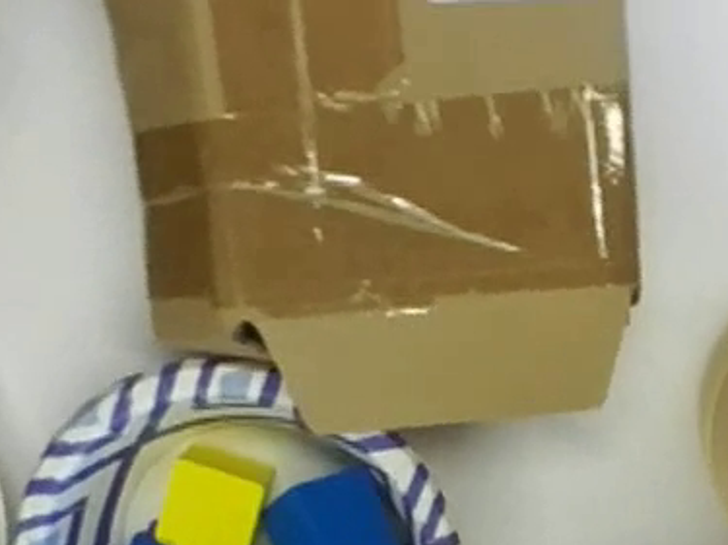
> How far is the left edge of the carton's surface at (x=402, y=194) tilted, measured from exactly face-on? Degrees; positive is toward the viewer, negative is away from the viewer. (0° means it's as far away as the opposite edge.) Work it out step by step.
Normal (right, down, forward): (-0.01, 0.04, -1.00)
Result: 1
